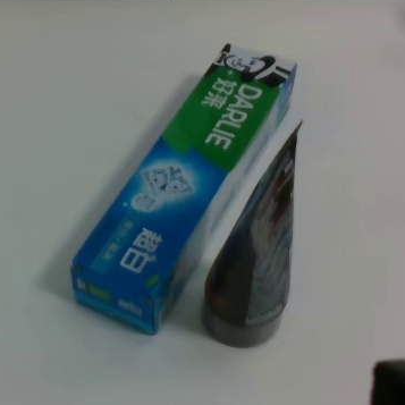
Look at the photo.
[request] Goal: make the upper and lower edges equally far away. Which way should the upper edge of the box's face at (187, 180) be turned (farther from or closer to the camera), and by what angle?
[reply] turn it closer to the camera by 44 degrees
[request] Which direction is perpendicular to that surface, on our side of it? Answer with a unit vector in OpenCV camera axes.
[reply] [0.09, -0.67, -0.74]
